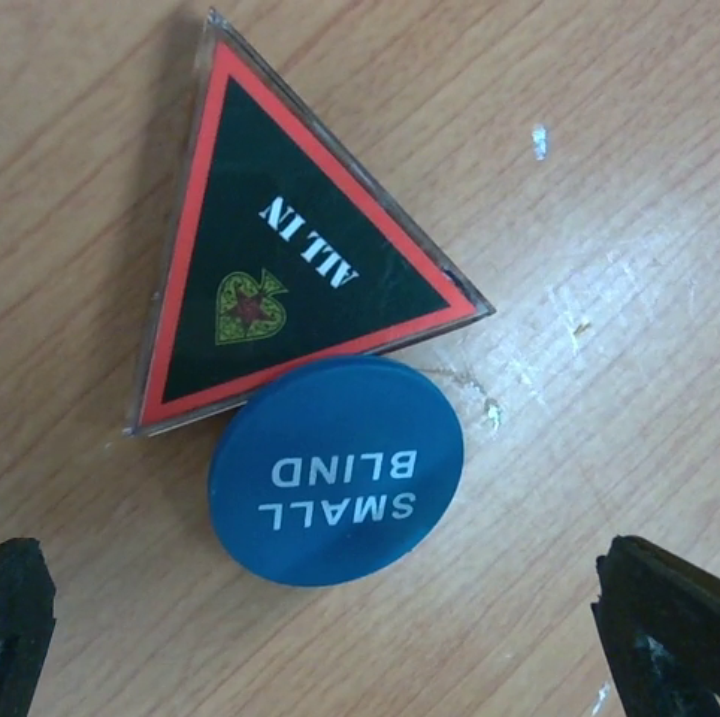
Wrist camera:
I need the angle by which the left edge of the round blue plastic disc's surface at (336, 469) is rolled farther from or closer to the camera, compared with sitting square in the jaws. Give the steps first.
Normal (right, down, forward): (0.33, 0.37, -0.87)
Line between the fingertips: (1.00, -0.01, 0.06)
Result: Closer by 16 degrees
